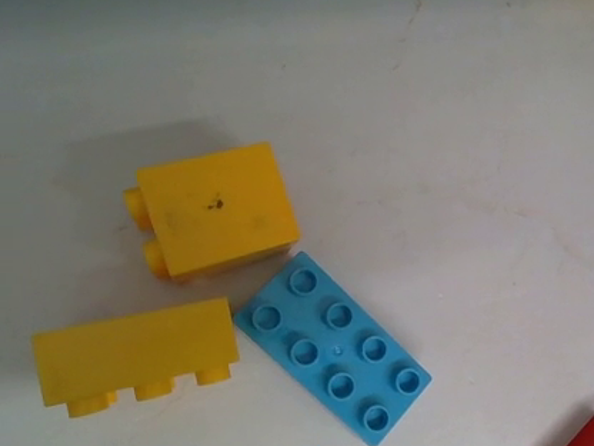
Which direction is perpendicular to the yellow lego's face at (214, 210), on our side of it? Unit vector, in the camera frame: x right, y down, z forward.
(0.14, -0.18, -0.97)
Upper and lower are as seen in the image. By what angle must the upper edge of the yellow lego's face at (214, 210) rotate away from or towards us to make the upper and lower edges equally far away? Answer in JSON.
{"turn": "towards", "degrees": 12}
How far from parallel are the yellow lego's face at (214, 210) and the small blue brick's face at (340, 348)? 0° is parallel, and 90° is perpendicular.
1 degree
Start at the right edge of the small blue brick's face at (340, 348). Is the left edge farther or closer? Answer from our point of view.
closer
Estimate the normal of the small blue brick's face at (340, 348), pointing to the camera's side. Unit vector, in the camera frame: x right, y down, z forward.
(0.15, -0.18, -0.97)
